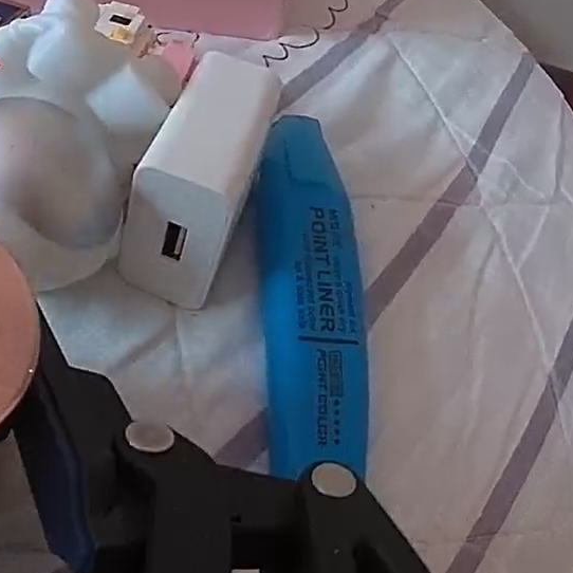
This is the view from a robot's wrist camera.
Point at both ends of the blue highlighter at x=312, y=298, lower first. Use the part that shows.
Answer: x=318, y=481 and x=284, y=116
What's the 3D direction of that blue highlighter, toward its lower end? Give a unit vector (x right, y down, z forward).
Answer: [0.09, 0.83, -0.55]
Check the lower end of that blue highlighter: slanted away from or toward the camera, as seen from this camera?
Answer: Toward the camera.
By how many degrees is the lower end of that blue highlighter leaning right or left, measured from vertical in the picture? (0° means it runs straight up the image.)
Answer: Right by 5°.
